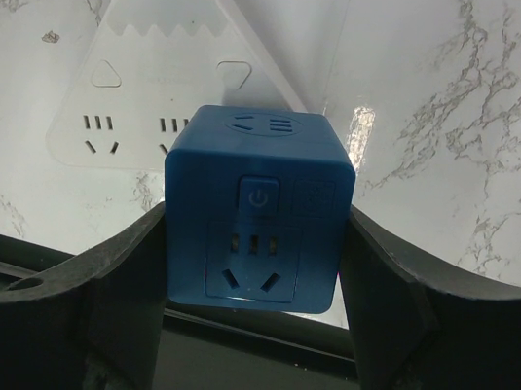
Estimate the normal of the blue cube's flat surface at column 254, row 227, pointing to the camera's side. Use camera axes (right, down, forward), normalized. (0.00, 0.40, -0.92)
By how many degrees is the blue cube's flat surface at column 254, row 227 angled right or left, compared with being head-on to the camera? 1 degree left.
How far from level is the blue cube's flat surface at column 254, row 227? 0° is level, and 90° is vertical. 7 degrees.
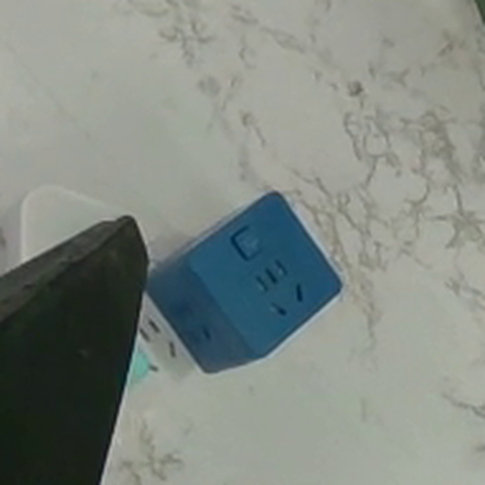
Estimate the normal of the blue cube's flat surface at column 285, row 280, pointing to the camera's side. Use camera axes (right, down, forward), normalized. (0.40, -0.20, -0.90)
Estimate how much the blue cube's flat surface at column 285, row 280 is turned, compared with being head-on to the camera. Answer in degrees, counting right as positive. 26
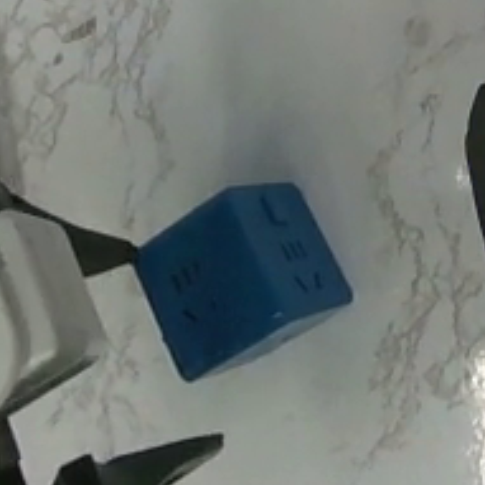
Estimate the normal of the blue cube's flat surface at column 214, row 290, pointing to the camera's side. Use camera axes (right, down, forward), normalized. (-0.54, 0.06, -0.84)
